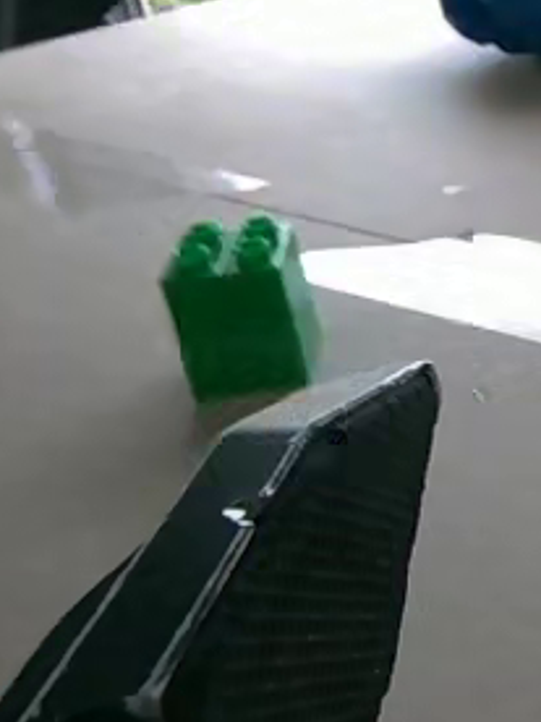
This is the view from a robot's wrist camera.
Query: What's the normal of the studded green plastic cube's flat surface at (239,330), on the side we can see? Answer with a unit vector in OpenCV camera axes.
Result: (-0.05, 0.43, -0.90)
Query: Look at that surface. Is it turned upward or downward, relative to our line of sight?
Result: downward
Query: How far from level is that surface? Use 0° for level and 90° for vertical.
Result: 86°
